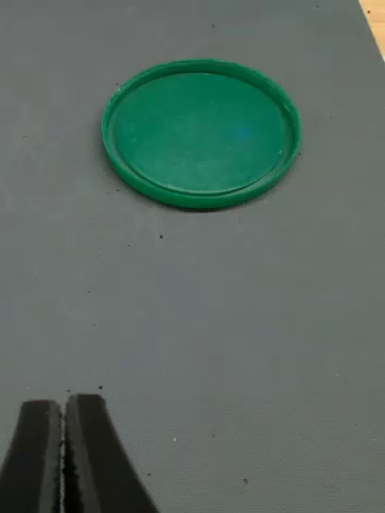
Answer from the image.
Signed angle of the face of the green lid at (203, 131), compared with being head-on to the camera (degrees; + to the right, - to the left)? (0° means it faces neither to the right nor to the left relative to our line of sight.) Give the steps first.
Normal (right, down, forward): (0.07, -0.58, -0.81)
Result: 6
